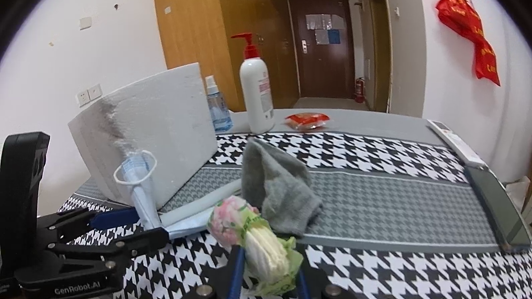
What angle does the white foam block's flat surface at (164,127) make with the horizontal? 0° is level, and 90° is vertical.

89°

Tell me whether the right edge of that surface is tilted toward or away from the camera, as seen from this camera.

away

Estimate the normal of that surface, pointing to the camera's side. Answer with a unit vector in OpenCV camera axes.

x=0.93, y=0.04, z=-0.37

